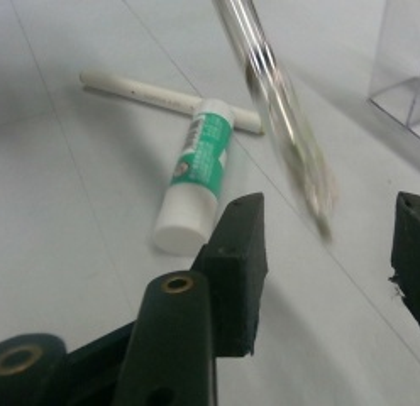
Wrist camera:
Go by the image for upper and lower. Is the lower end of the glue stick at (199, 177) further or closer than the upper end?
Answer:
closer
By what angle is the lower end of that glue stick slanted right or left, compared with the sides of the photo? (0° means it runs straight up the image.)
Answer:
left by 14°
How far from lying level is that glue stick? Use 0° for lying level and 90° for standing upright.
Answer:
1°
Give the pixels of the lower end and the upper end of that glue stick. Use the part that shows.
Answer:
(179, 254) and (219, 100)
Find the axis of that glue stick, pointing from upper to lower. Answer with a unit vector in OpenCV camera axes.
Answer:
(-0.16, 0.77, -0.61)
